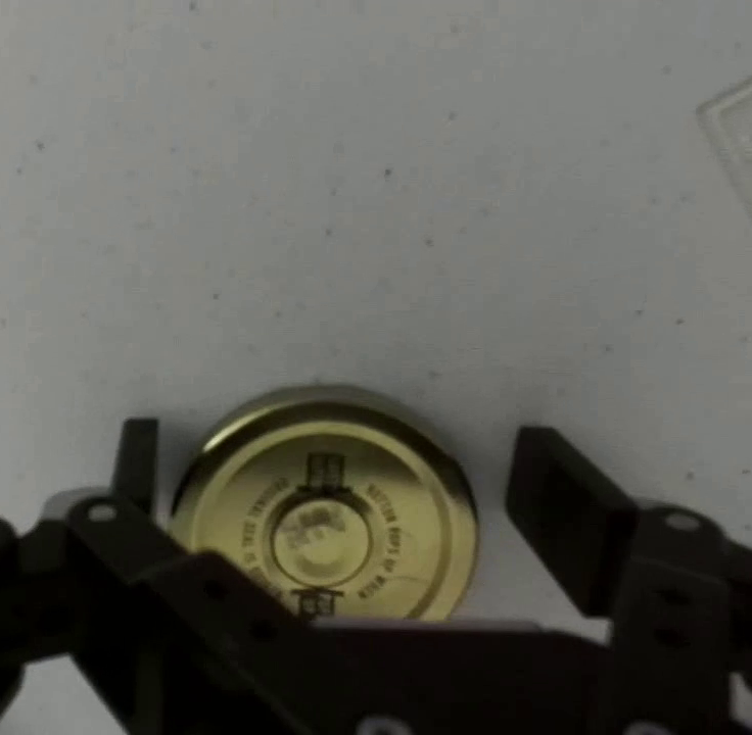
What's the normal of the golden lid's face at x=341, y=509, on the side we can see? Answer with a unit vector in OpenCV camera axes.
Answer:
x=0.19, y=0.22, z=-0.96
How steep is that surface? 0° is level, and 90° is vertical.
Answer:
0 degrees.
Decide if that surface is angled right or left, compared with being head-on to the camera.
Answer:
Right.
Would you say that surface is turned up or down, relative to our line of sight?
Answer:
Down.
